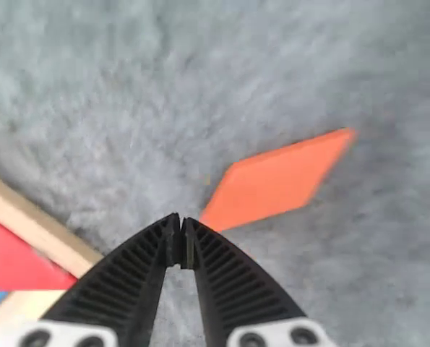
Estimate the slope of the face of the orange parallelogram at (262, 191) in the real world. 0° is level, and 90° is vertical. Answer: 0 degrees
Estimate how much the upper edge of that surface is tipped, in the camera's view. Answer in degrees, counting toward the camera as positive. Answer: 24
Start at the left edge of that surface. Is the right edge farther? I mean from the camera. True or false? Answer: true
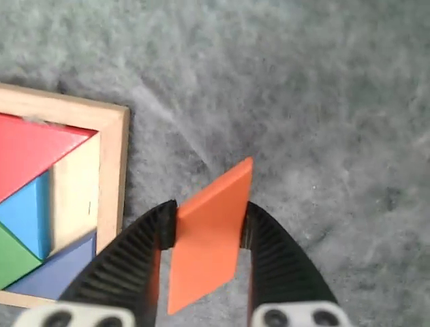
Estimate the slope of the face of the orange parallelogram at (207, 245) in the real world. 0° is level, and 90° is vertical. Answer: 11 degrees
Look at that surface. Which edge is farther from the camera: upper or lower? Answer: the lower edge
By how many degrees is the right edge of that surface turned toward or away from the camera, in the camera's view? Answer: 7 degrees away from the camera
